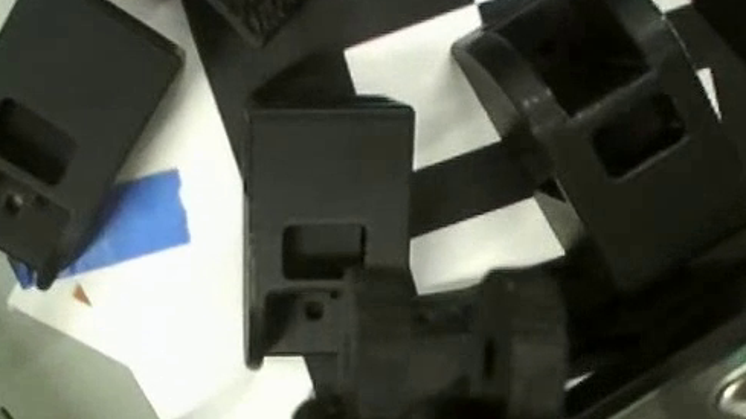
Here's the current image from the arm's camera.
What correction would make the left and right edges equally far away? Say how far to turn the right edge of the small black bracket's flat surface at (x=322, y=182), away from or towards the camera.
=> turn it towards the camera by 6°
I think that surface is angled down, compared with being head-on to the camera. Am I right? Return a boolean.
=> true
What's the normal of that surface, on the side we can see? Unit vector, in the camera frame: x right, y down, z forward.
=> [0.14, 0.17, -0.98]
